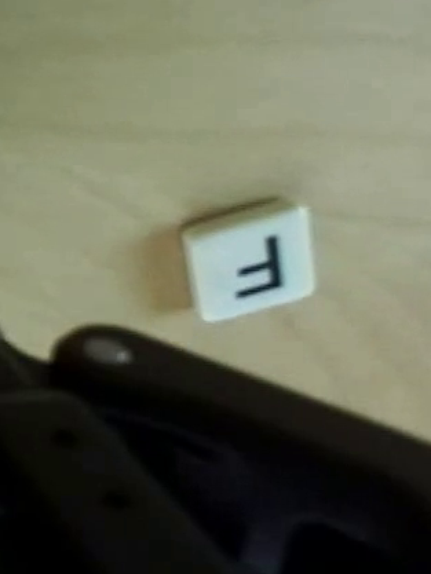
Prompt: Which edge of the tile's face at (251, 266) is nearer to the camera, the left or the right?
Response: left

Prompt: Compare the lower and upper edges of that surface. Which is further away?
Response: lower

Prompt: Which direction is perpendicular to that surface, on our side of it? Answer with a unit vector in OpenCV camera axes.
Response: (0.38, 0.53, -0.76)

